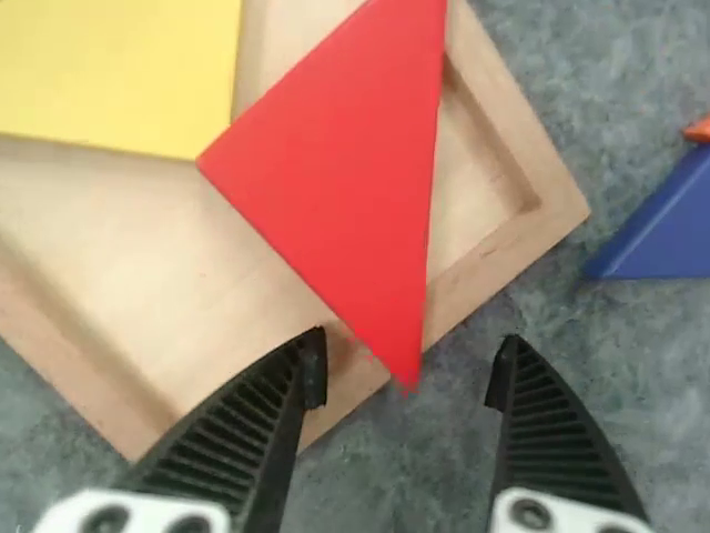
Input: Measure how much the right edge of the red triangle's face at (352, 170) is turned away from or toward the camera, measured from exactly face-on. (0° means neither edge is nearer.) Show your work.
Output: Normal (right, down, forward): [0.14, 0.15, -0.98]
Result: away by 8°
